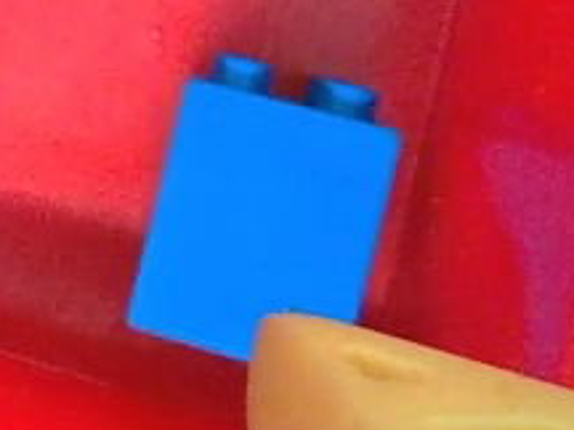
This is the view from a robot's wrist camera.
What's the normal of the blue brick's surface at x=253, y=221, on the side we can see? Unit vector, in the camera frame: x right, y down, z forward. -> (0.03, 0.11, -0.99)
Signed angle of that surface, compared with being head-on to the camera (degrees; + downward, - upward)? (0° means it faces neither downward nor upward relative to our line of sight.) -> 7
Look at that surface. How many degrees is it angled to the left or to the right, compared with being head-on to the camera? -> 0 deg
